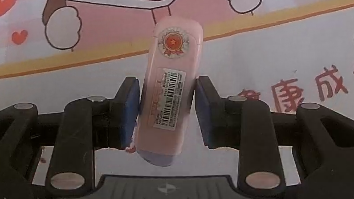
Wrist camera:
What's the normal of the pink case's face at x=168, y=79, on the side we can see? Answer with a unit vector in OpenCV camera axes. [-0.04, 0.15, -0.99]
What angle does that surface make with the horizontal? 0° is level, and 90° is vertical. 29°
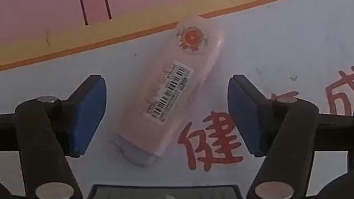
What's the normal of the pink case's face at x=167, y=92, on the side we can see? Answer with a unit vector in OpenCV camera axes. [-0.07, -0.10, -0.99]
